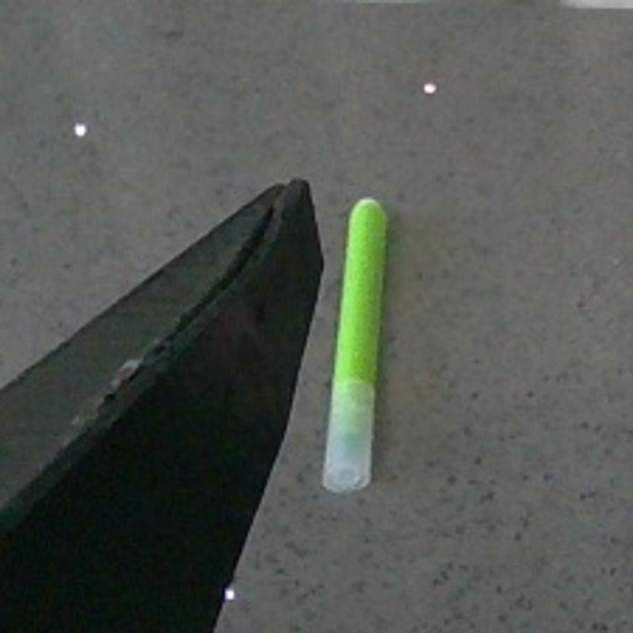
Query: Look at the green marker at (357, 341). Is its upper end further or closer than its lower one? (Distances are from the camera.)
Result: Further
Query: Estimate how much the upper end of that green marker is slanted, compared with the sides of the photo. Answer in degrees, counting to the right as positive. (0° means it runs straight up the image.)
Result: 5
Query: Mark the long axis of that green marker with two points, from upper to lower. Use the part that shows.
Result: (369, 200) and (345, 491)
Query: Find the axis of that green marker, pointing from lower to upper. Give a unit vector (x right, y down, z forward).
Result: x=0.07, y=-0.75, z=0.66
